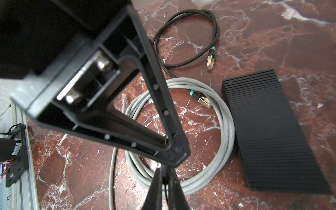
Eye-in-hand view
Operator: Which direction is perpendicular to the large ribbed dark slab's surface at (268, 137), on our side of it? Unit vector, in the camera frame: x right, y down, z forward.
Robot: [-0.32, -0.39, -0.86]
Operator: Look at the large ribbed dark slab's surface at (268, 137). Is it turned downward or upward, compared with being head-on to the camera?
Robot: up
